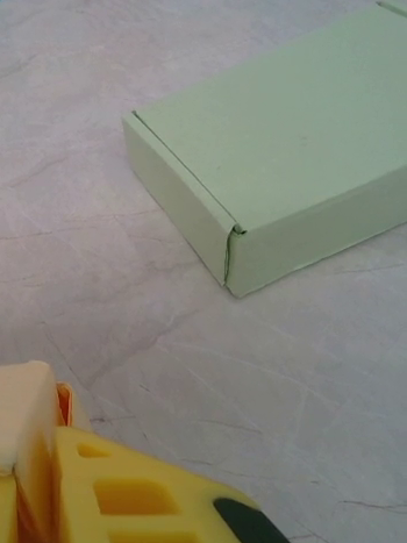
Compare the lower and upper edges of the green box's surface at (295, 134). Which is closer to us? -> lower
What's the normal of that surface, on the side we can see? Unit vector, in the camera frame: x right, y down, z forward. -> x=0.02, y=-0.58, z=-0.82
